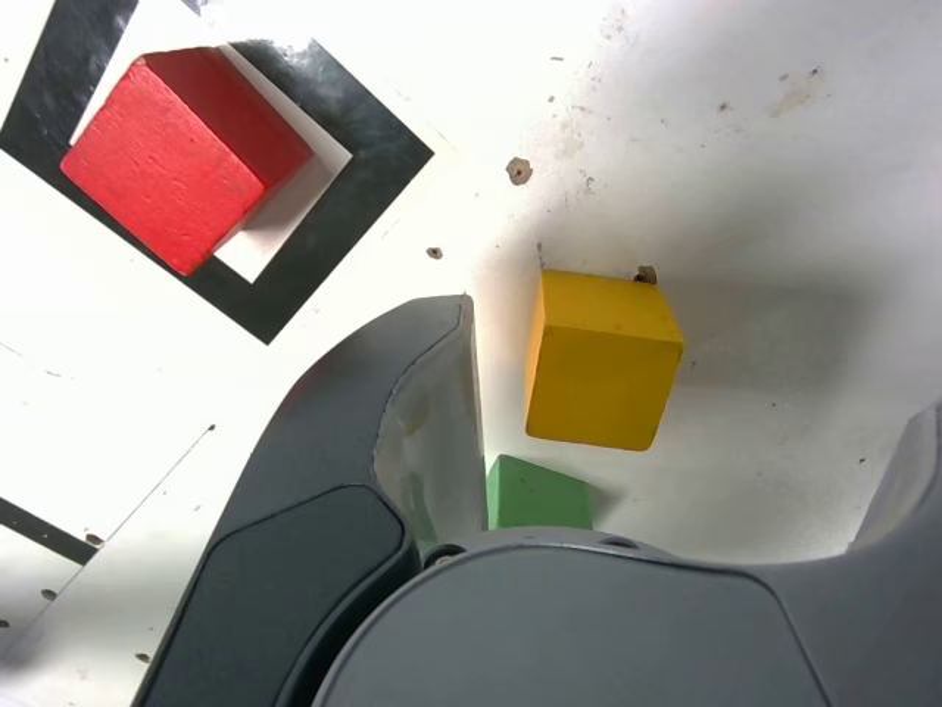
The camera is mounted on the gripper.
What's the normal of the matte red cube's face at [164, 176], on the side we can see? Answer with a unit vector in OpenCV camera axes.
[-0.05, 0.53, -0.85]
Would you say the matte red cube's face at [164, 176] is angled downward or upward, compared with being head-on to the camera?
downward
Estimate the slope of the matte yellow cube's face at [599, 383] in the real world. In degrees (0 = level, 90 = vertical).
1 degree
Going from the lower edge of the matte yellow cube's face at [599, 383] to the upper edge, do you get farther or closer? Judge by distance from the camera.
closer
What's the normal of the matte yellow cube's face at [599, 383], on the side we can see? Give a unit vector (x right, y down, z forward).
[-0.08, 0.50, -0.86]
